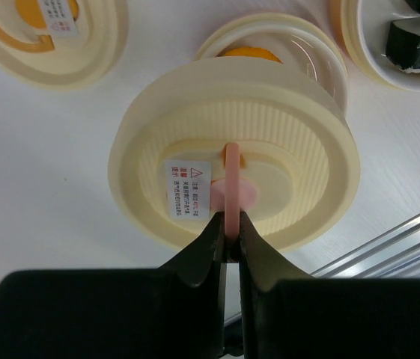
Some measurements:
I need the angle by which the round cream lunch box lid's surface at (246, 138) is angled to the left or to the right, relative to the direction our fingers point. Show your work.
Normal (right, down, forward): [-0.06, 0.71, -0.70]
Fingers: [0.05, -0.76, 0.64]
Result: 0°.
